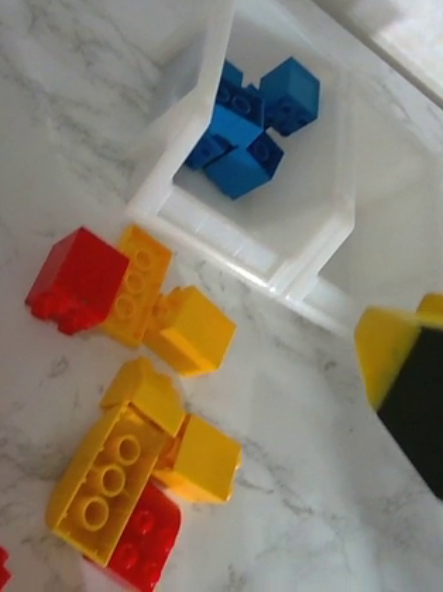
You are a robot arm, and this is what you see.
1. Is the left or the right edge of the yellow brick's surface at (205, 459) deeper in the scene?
right
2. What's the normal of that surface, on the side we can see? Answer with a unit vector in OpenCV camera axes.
[0.67, -0.26, -0.70]
